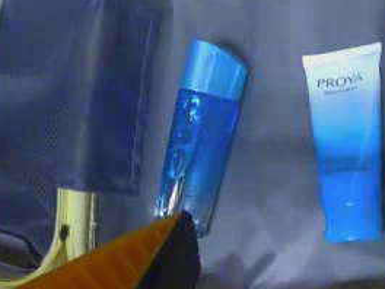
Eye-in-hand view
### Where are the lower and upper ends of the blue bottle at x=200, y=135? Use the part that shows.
x=181, y=227 and x=222, y=44

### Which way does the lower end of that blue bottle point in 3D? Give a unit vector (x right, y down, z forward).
x=-0.20, y=0.98, z=0.06

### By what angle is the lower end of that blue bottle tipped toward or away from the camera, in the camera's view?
2 deg away from the camera

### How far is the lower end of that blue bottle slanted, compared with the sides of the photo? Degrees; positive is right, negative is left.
-13

